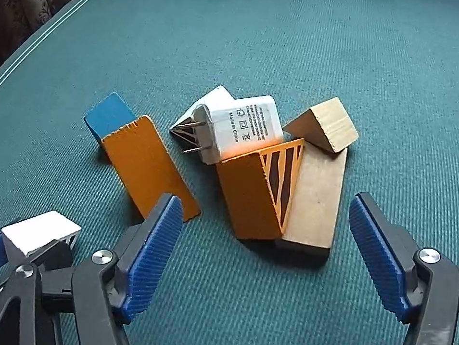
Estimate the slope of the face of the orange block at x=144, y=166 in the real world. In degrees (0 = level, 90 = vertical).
44°
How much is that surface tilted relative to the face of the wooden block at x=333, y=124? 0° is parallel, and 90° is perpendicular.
25°
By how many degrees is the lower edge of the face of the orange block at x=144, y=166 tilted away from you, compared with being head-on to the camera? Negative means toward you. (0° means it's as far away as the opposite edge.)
4
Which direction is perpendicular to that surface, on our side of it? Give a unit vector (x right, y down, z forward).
x=0.28, y=0.08, z=-0.96
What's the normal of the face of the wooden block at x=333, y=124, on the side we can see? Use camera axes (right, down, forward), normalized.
x=0.46, y=-0.28, z=-0.84
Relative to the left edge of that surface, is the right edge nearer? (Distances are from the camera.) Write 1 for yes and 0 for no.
0
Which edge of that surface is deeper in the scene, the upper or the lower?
upper
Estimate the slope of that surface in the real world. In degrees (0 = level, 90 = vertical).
38°
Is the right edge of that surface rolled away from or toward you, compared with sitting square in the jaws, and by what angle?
34° away
